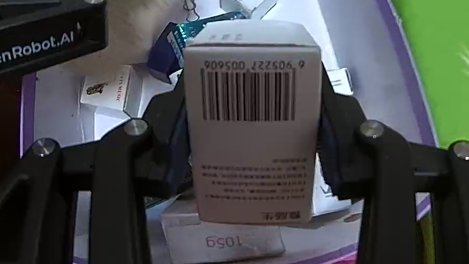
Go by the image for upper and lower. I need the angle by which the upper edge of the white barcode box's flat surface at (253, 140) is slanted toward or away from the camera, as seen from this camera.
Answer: 29° toward
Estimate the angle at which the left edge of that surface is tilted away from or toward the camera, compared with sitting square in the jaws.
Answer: 1° away
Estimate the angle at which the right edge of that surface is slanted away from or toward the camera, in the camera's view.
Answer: 2° toward
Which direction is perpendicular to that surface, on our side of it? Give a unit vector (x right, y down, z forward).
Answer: (-0.08, 0.47, -0.88)
